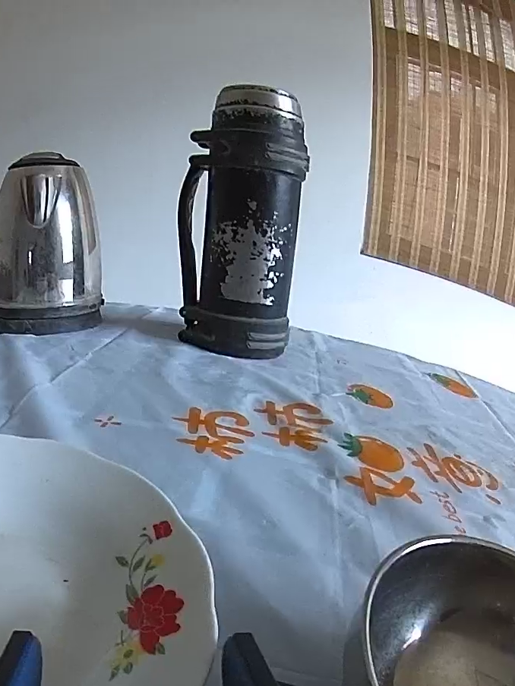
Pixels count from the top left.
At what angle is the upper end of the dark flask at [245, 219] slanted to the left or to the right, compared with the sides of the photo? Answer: 6° to the right
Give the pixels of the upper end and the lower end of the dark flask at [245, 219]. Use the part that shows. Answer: [255, 84] and [229, 356]
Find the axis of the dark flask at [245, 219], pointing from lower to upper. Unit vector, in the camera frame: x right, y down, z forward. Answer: (0.17, -0.95, -0.25)
